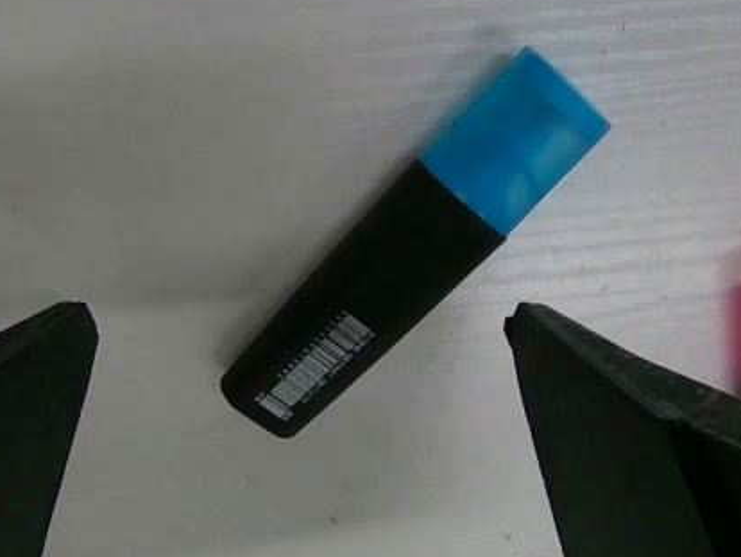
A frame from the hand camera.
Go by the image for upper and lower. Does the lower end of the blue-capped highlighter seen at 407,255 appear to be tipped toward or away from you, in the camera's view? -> Away from me.
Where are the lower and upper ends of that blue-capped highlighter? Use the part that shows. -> 250,422 and 570,82
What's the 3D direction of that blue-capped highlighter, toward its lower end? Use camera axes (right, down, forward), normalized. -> [-0.66, 0.70, 0.27]
